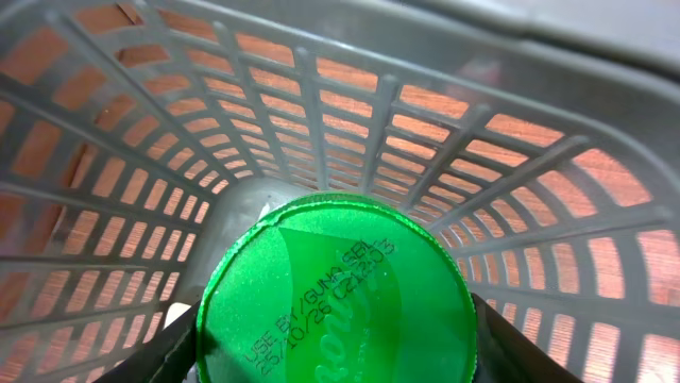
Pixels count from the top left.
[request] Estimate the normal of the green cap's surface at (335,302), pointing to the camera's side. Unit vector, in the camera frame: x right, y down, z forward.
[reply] x=0.04, y=-0.03, z=-1.00
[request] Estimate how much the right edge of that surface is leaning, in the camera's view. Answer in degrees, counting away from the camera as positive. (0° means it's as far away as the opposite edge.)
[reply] 2
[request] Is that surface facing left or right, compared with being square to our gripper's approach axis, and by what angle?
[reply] right by 3 degrees
